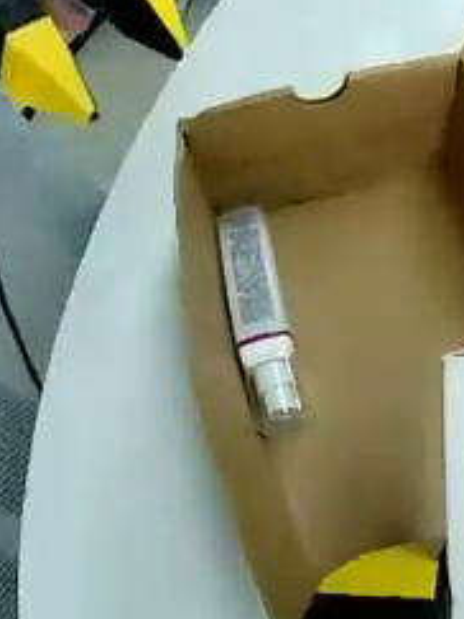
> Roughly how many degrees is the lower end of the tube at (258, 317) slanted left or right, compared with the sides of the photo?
right by 13°
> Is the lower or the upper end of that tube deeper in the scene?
the upper end
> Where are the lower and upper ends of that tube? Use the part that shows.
(286, 423) and (237, 208)
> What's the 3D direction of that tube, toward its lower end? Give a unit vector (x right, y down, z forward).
x=0.19, y=0.88, z=-0.43
